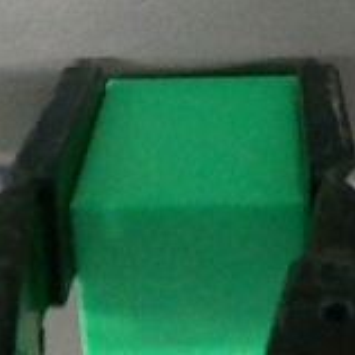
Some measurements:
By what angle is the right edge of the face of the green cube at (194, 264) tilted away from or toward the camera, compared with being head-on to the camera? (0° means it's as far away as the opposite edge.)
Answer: toward by 5 degrees
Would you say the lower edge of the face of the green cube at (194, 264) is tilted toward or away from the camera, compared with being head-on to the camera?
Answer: away
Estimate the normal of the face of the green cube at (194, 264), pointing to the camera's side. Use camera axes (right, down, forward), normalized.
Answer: (-0.08, 0.56, -0.82)
